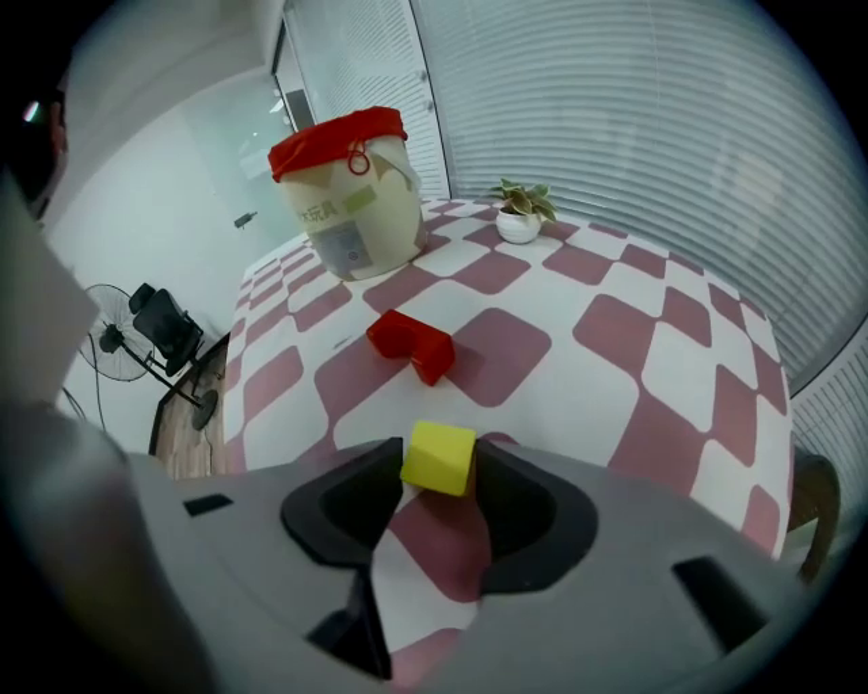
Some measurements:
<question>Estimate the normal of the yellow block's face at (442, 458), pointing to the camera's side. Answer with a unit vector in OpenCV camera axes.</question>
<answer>(-0.18, -0.58, -0.79)</answer>
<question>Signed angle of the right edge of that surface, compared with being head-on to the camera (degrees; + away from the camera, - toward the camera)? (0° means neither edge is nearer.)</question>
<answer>-8</answer>
